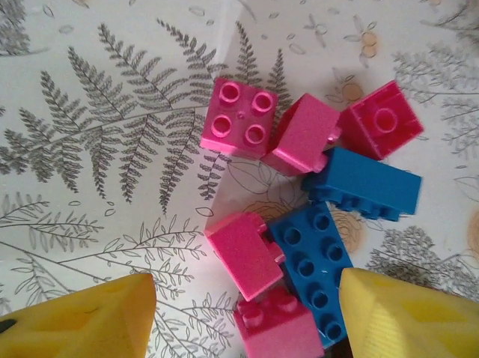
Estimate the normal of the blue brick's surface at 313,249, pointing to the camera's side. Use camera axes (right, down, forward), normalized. x=0.19, y=-0.09, z=-0.98
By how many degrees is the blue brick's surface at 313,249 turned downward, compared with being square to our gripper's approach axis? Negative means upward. -31
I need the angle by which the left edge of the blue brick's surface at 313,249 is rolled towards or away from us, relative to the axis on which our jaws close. 12 degrees towards
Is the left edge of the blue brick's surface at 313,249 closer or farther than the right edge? Closer
